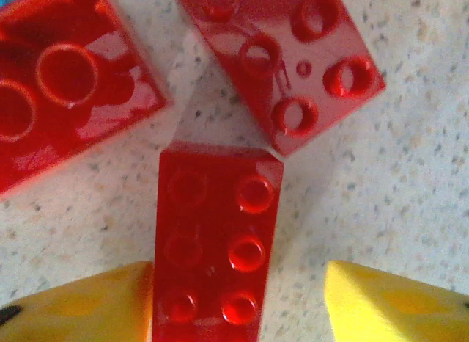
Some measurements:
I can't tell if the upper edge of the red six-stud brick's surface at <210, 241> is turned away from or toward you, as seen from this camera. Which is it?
toward

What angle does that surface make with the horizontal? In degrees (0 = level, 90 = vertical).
2 degrees

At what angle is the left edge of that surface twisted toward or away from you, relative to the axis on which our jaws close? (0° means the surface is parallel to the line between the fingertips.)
toward by 4 degrees

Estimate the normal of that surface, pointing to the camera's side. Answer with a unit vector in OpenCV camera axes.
x=0.05, y=0.22, z=-0.97

